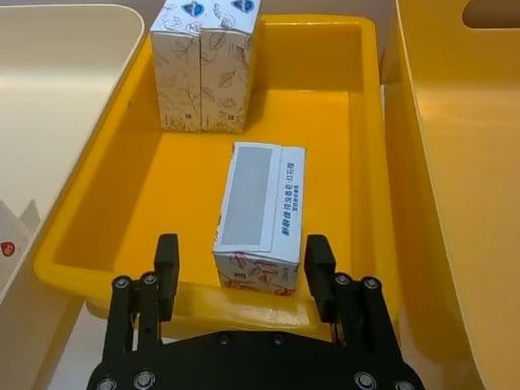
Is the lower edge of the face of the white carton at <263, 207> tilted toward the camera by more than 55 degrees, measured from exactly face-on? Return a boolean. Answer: False
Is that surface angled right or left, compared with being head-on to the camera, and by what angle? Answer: 0 degrees
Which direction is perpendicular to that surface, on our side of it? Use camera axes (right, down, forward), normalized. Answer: [-0.01, -0.55, -0.83]
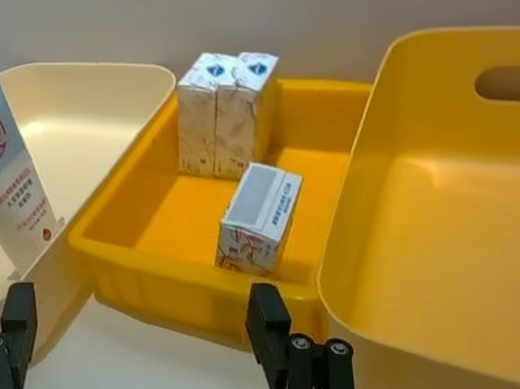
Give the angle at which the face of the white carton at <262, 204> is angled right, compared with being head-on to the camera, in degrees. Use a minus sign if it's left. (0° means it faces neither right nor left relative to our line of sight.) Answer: 12
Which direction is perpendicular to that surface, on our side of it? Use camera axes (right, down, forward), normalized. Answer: [0.15, -0.72, -0.68]
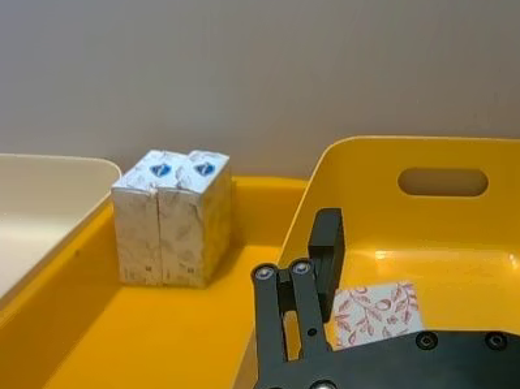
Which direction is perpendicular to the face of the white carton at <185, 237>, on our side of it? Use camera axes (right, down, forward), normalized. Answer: [-0.25, 0.54, -0.80]
